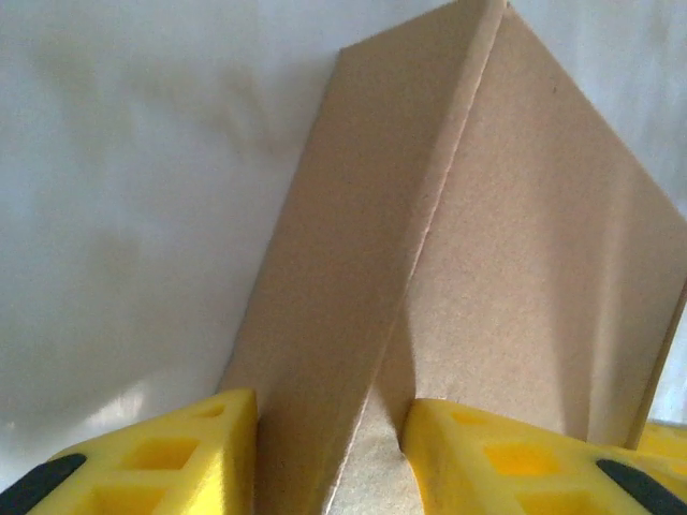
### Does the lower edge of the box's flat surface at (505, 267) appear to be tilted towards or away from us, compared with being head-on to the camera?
away from us

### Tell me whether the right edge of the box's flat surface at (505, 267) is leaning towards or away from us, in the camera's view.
away from us

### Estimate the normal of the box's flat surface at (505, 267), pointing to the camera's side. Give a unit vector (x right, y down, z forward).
x=0.57, y=0.19, z=-0.80

